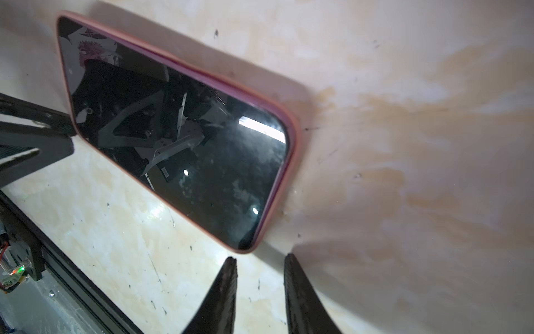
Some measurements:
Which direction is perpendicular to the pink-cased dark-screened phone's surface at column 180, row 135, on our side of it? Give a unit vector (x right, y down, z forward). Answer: [-0.37, 0.32, -0.87]
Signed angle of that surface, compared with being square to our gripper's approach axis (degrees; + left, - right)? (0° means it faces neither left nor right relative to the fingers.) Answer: 25
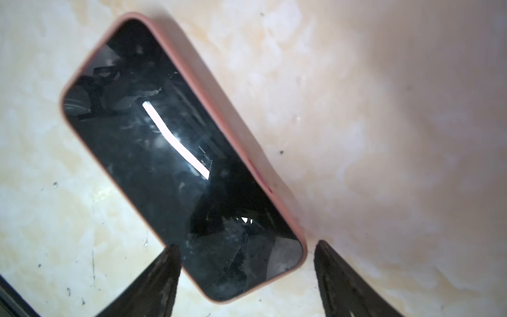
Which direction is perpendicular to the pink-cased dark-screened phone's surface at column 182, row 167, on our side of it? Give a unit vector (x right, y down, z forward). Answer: [-0.12, 0.27, -0.95]
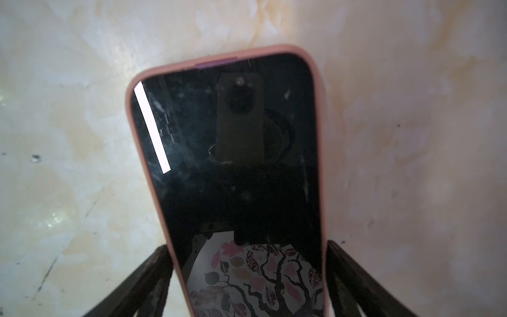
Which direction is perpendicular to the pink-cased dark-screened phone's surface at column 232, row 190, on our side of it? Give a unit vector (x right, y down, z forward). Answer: [0.05, 0.29, -0.96]
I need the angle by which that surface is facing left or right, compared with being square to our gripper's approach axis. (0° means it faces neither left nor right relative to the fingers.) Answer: 0 degrees
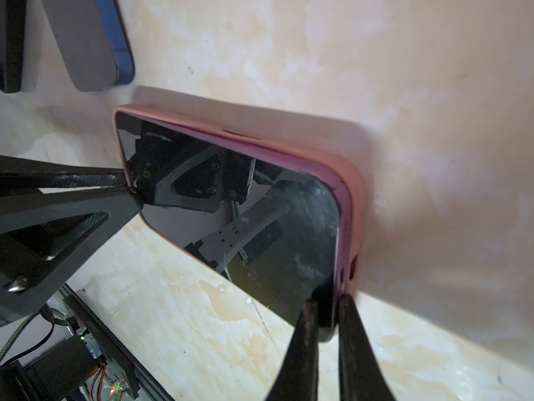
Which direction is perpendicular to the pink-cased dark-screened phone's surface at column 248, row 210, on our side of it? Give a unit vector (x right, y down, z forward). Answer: [-0.68, 0.36, -0.64]
